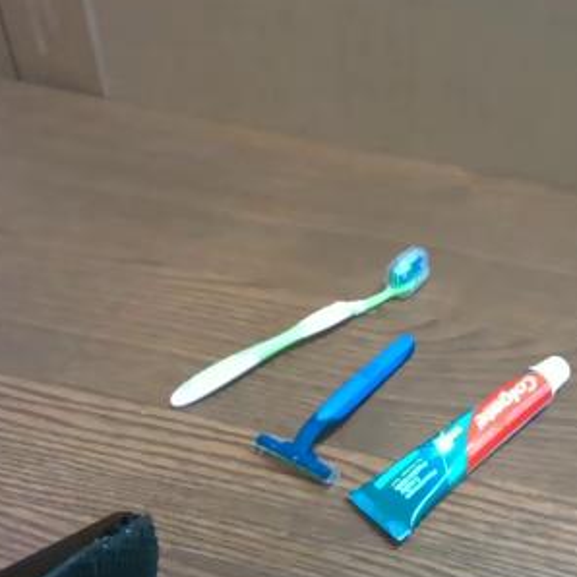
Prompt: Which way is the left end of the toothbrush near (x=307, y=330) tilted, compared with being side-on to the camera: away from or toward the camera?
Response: toward

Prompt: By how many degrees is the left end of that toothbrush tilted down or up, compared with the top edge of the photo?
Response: 26° down

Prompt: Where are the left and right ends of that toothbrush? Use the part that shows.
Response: (x=168, y=399) and (x=434, y=266)

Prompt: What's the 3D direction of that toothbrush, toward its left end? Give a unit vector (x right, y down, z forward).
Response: [-0.79, 0.36, -0.49]

